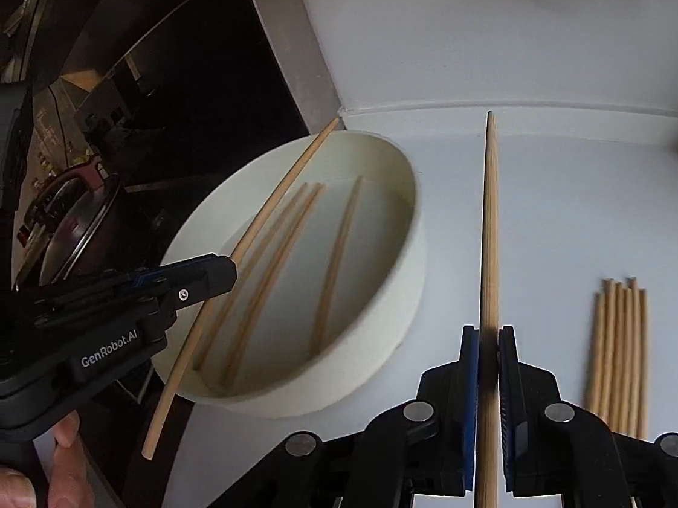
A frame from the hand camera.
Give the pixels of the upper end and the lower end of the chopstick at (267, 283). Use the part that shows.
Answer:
(322, 183) and (223, 387)
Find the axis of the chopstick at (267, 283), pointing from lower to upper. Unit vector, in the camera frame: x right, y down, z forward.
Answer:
(0.36, -0.79, 0.50)
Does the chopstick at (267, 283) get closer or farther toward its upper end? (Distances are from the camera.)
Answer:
Farther.
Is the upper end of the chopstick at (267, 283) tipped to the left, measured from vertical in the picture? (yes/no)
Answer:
No.
